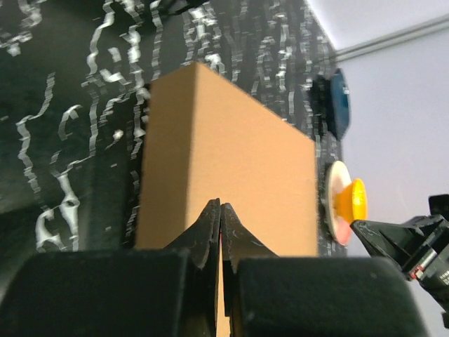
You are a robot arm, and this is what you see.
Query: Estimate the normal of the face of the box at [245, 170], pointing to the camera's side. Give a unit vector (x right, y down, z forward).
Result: (0.79, -0.08, -0.61)
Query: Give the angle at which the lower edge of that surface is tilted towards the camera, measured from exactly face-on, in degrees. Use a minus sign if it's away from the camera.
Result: 8
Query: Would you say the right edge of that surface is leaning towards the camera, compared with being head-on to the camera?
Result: no
